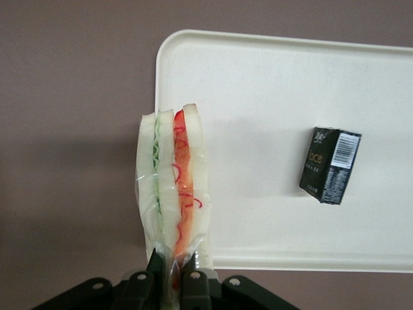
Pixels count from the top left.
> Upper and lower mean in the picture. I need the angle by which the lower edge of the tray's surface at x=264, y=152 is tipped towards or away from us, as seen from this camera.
away from us by 9°
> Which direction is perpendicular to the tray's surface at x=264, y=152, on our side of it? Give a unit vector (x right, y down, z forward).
[0.04, 0.16, -0.99]
